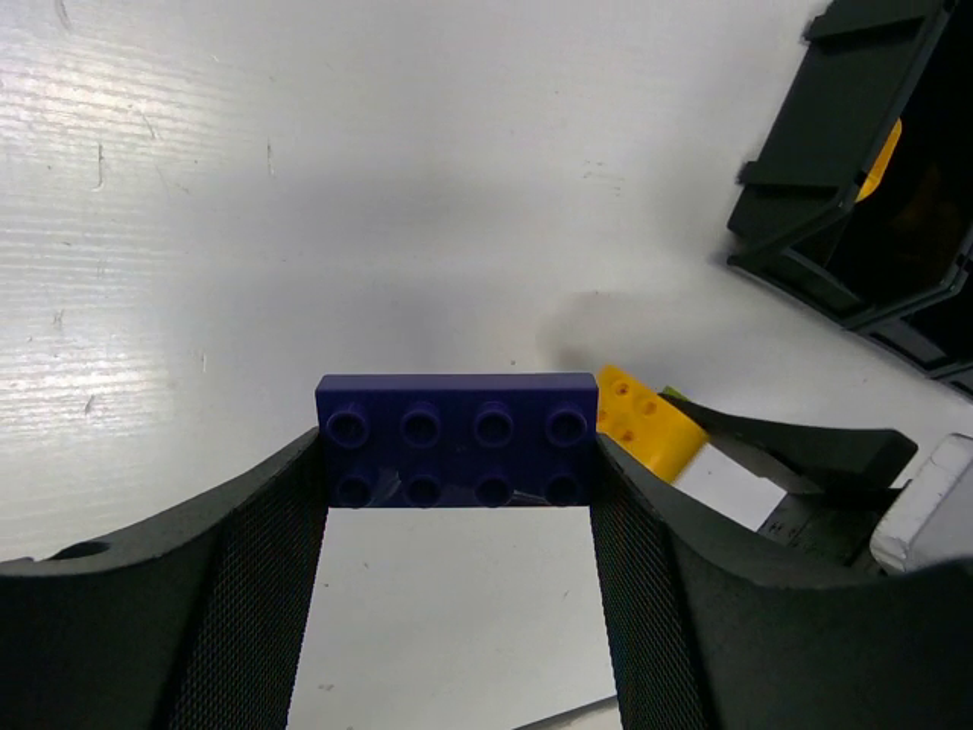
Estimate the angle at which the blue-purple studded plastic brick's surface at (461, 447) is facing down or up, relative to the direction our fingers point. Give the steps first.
Normal (right, down, forward): x=0.01, y=0.27, z=-0.96
Fingers: x=0.01, y=-0.77, z=0.64
Result: up by 34°
